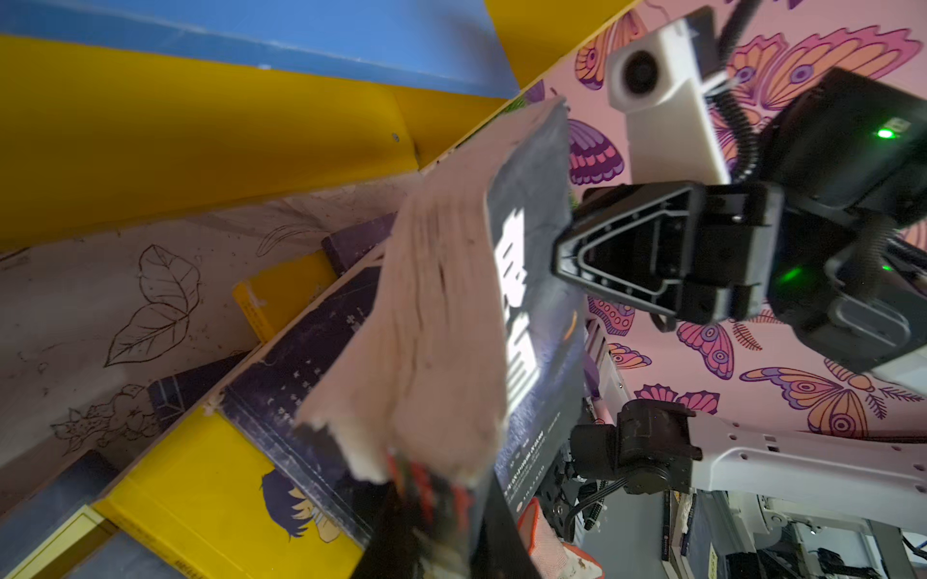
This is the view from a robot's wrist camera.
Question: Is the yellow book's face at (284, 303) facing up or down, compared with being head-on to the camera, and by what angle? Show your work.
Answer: Normal (right, down, forward): [0.84, -0.27, -0.47]
Result: up by 17 degrees

